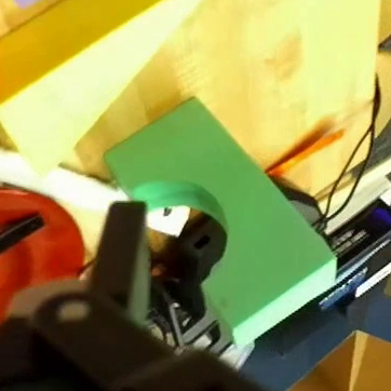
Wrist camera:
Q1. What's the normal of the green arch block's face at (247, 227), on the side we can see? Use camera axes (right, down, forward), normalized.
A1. (-0.12, -0.49, -0.86)

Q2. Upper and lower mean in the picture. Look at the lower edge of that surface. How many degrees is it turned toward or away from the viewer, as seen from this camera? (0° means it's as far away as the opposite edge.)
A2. 27 deg toward.

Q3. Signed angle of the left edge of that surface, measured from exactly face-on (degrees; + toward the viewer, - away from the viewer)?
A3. -4

